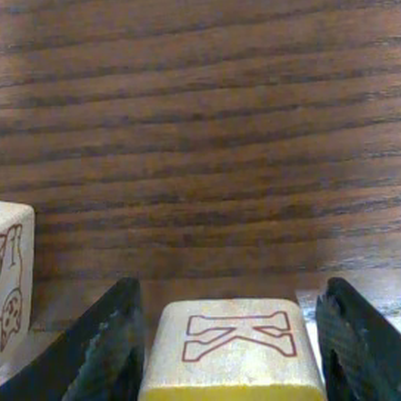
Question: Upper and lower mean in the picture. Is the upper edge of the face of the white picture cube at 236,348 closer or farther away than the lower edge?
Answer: Farther away

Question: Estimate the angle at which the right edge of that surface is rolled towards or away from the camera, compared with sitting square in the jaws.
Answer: Towards by 3 degrees

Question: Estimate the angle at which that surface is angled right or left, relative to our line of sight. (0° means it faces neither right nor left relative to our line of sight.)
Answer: Left by 5 degrees

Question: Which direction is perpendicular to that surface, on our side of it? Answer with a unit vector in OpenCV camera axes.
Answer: x=-0.06, y=-0.97, z=-0.25

